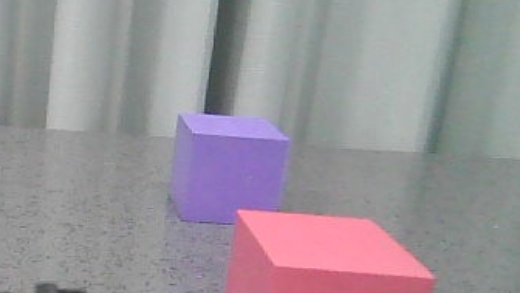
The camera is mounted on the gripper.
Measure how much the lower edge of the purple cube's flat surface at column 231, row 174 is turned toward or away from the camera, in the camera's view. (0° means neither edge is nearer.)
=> 20° away from the camera
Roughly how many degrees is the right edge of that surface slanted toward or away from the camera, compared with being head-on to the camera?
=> 11° away from the camera
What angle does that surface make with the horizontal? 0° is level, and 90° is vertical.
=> 88°
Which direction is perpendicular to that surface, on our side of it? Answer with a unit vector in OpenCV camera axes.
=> x=0.21, y=0.30, z=-0.93
